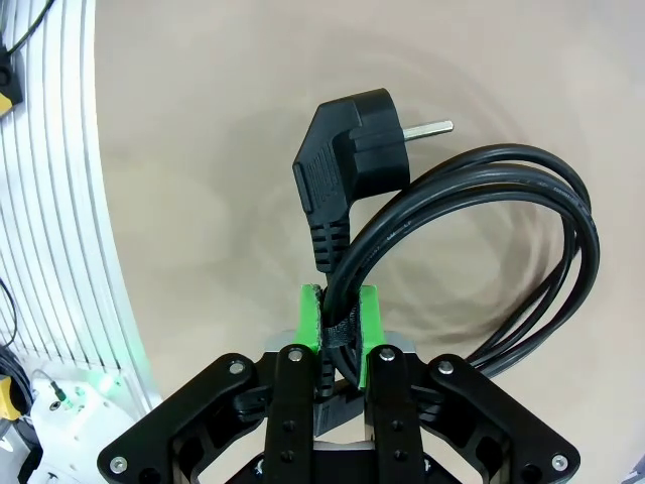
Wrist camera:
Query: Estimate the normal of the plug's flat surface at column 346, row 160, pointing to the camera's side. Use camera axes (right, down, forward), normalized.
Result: [-0.02, 0.37, -0.93]
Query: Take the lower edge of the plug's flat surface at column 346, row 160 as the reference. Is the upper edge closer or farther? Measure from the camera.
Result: closer
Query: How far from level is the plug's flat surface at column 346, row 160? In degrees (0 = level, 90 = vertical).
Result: 1°
